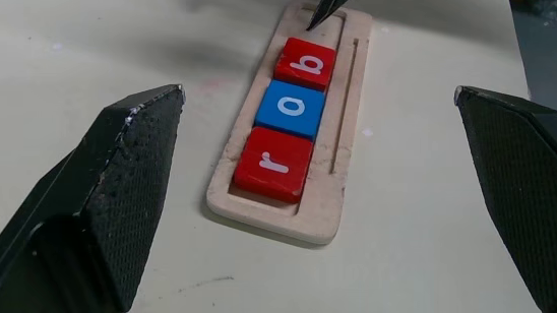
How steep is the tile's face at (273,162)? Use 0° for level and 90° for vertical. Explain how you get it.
Normal (right, down, forward): [0.12, -0.55, -0.82]
Up: [0.10, -0.54, -0.83]
Result: 1 deg.
